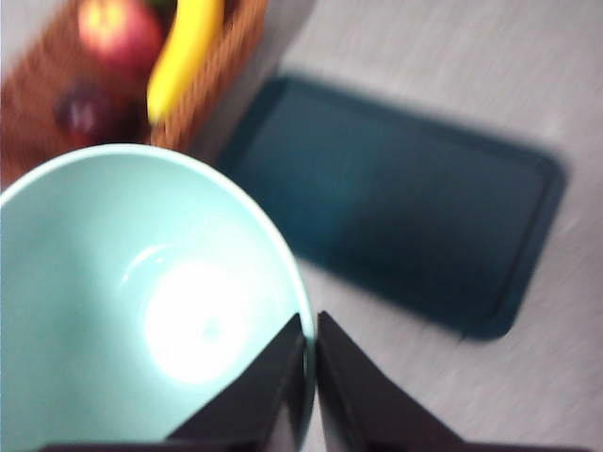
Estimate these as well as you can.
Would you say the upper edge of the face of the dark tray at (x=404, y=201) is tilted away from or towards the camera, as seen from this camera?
away from the camera
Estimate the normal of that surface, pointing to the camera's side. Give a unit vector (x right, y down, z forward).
[-0.21, -0.32, -0.93]
